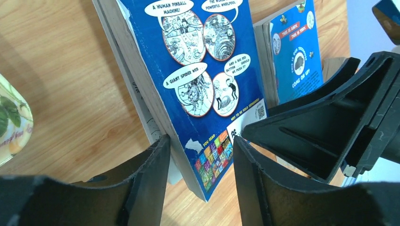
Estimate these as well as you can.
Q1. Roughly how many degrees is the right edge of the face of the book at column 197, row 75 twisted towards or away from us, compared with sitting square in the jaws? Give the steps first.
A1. Normal (right, down, forward): x=0.70, y=-0.01, z=-0.71
Line between the fingertips: x=1.00, y=0.01, z=-0.01
Result: 45° away from us.

